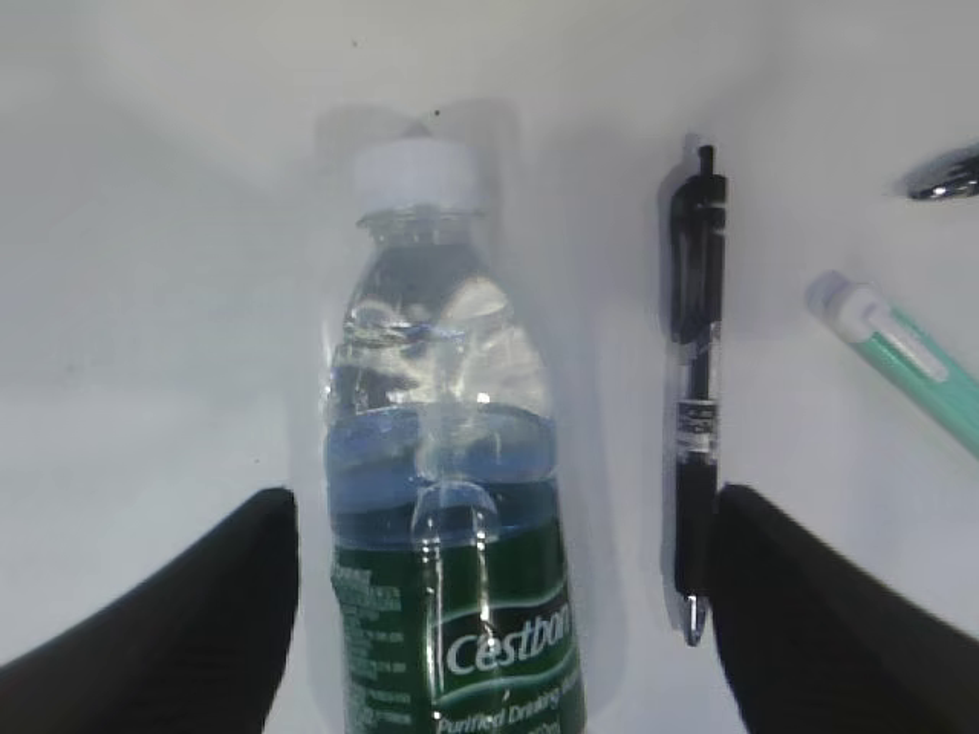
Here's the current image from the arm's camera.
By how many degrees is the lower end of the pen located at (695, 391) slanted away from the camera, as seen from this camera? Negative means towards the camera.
5

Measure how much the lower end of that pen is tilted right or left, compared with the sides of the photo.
0 degrees

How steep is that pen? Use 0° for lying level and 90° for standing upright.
0 degrees

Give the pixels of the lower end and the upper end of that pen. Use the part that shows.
(694, 646) and (697, 148)

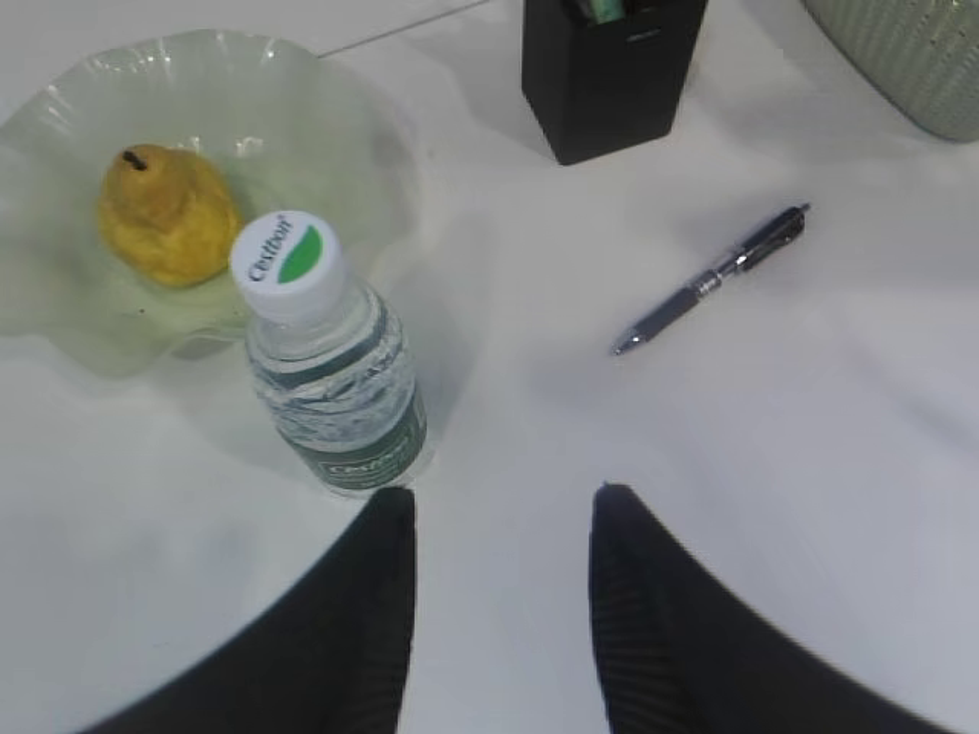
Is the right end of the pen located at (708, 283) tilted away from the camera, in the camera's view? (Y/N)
Y

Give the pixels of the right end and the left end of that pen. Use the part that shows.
(812, 208) and (613, 352)

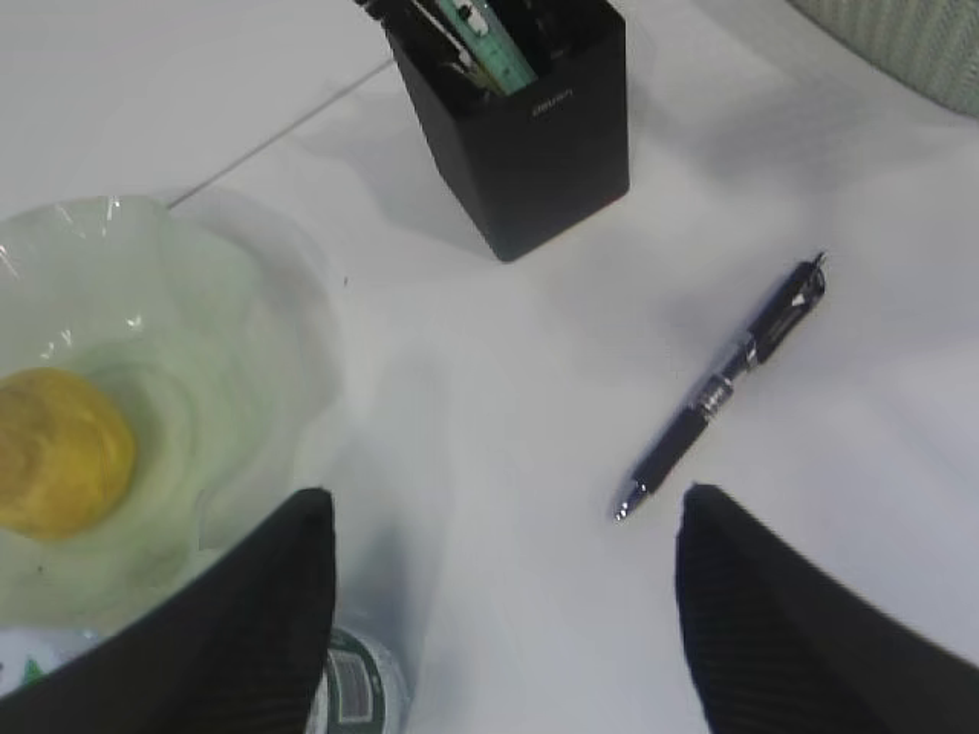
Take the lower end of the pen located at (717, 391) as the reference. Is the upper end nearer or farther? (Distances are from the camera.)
Farther

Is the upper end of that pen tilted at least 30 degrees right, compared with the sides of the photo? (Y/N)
Y

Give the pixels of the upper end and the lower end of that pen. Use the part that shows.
(828, 257) and (613, 517)

